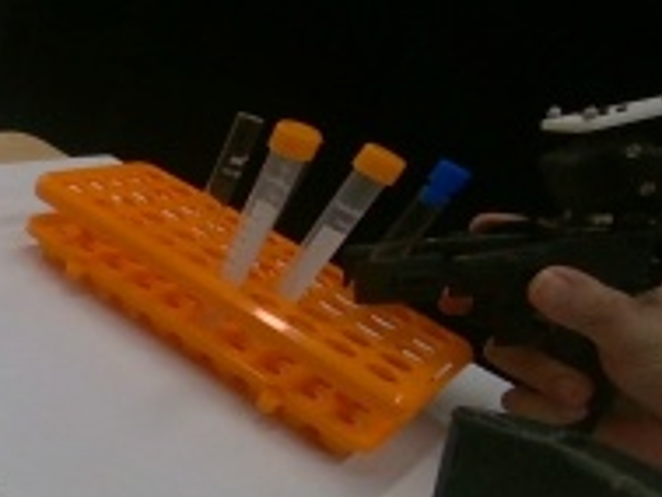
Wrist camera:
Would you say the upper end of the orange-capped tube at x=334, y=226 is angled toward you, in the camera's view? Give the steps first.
Ends: upper x=387, y=151; lower x=285, y=295
Axis, lower to upper (right, down, forward): [0.52, -0.81, -0.26]
Result: yes
